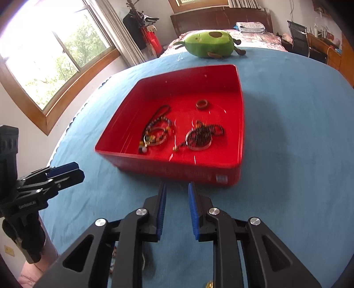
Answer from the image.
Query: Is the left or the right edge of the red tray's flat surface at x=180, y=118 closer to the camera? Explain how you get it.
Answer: Normal (right, down, forward): (-0.32, -0.55, -0.77)
Result: right
